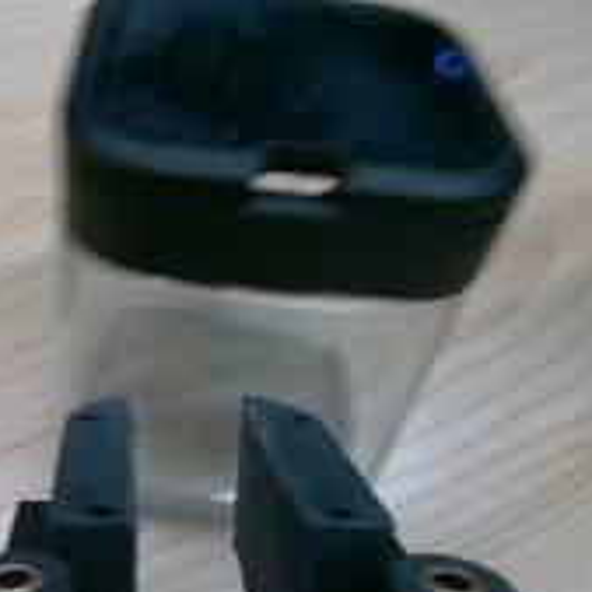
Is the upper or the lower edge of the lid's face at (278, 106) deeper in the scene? The upper edge.
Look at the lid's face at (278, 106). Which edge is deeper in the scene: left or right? The right edge.
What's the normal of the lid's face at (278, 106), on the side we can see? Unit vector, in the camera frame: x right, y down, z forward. [0.24, -0.75, -0.61]
